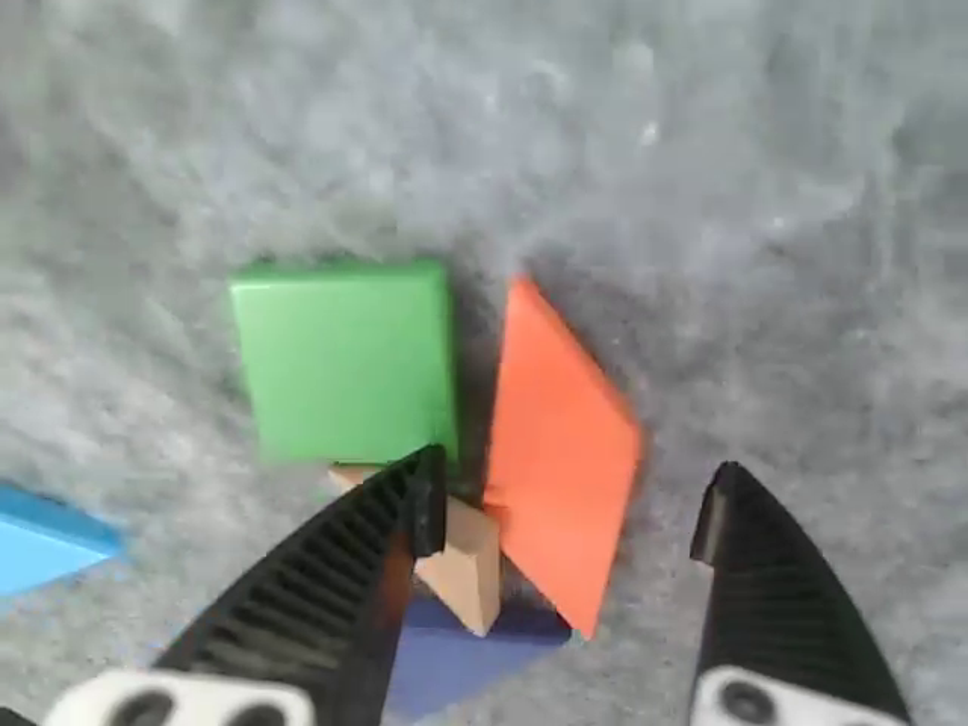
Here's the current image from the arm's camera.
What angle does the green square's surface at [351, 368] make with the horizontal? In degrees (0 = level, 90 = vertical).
1°
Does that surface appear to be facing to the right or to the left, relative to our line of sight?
left
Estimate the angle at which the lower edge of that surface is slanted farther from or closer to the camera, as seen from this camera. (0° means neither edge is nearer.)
farther by 30°
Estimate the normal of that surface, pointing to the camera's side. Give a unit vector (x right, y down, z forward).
(-0.07, 0.48, -0.87)
